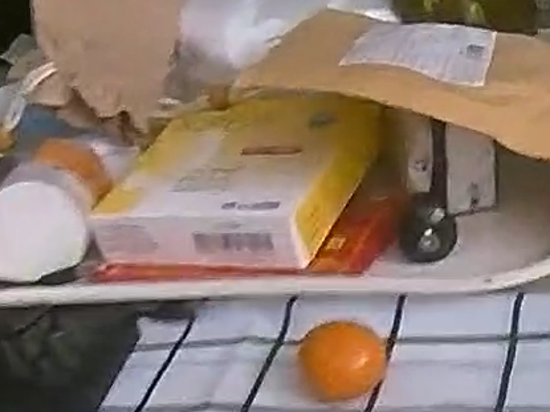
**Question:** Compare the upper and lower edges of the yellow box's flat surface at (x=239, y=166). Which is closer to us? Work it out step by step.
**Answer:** Normal (right, down, forward): x=-0.25, y=-0.81, z=-0.53
Result: the lower edge

